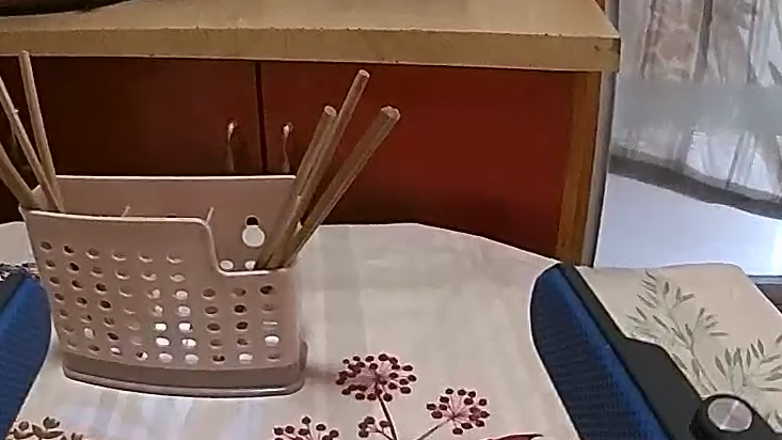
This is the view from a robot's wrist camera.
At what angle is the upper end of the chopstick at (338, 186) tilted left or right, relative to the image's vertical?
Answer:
36° right.
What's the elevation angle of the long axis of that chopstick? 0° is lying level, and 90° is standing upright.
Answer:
55°.
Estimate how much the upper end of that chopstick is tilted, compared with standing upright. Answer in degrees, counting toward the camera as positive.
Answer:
18
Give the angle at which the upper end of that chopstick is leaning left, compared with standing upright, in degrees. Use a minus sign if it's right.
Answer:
-31
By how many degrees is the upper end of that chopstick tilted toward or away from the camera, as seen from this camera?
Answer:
36° toward.
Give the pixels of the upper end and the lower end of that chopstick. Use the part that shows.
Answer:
(395, 107) and (281, 264)
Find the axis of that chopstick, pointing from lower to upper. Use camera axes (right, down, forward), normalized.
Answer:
x=0.52, y=-0.63, z=-0.57
